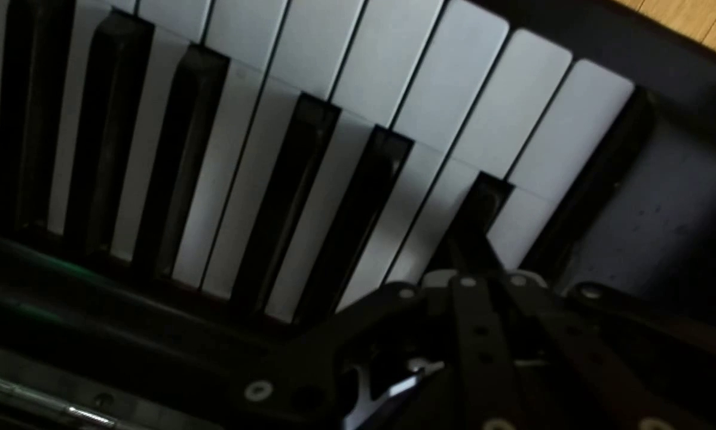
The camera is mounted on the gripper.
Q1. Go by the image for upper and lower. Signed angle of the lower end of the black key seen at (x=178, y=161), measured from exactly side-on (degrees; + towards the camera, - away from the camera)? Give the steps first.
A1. Ends: lower (x=149, y=273); upper (x=207, y=49)
Axis, upper to lower (right, down, forward): [-0.39, 0.82, 0.42]
Result: -28

